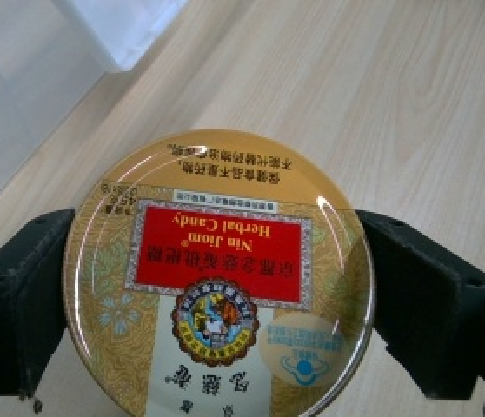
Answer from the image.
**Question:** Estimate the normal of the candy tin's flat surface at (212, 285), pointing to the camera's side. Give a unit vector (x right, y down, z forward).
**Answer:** (0.18, -0.31, -0.93)

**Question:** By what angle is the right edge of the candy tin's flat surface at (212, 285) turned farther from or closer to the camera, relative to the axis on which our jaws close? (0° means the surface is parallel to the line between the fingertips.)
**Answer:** farther by 1°

